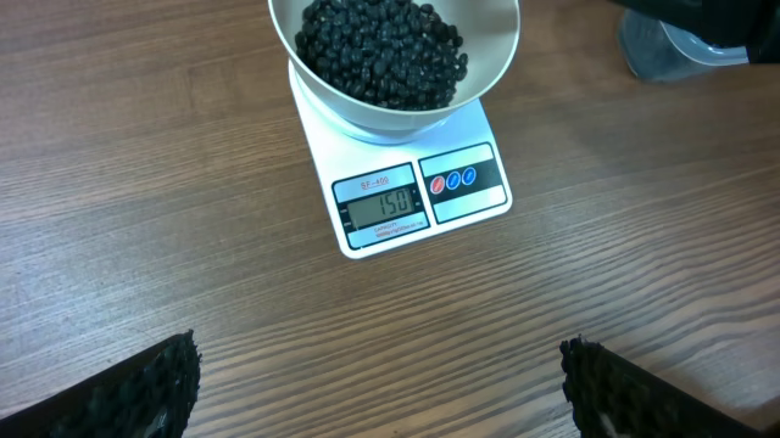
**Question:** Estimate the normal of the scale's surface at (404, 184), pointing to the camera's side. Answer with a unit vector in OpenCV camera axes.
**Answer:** [0.21, -0.09, -0.97]

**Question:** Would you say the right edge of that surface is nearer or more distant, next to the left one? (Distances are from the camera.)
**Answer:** More distant

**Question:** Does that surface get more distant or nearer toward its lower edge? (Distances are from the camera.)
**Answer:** Nearer

